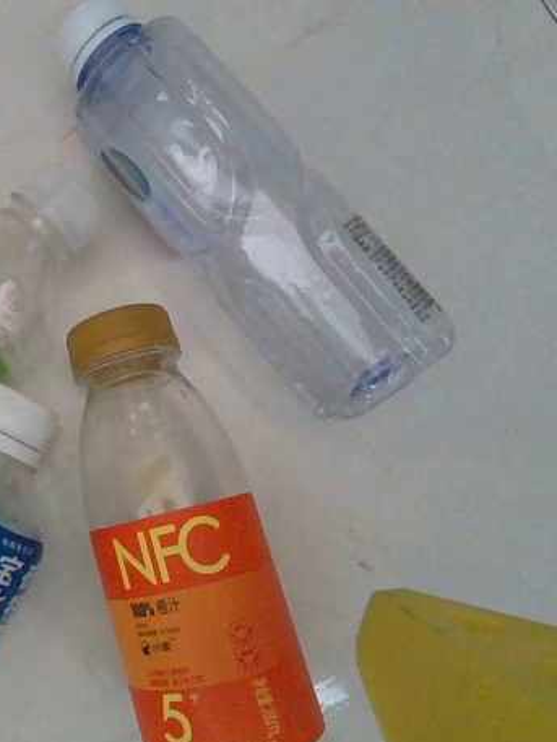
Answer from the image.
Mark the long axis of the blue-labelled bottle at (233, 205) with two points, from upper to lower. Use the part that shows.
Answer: (70, 16) and (392, 393)
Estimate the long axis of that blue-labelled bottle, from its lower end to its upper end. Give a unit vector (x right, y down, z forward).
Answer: [-0.61, -0.79, -0.02]
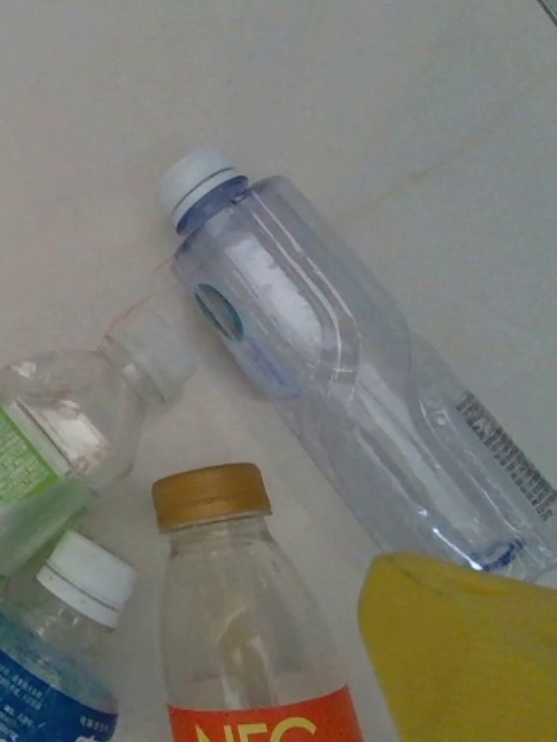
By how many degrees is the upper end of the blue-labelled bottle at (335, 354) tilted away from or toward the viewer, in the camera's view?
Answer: away by 3°
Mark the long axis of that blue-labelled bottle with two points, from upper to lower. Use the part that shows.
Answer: (176, 165) and (531, 588)
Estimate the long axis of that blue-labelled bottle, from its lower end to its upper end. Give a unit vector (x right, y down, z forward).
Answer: [-0.60, -0.80, 0.07]
